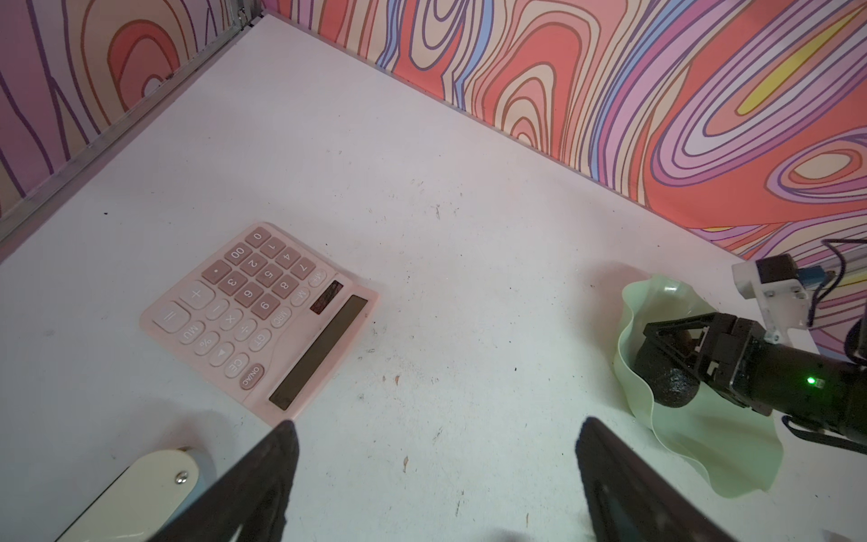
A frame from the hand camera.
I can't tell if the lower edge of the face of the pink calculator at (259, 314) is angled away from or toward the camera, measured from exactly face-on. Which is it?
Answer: Toward the camera.
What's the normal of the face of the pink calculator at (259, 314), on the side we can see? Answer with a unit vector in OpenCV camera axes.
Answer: (0.23, -0.51, -0.83)
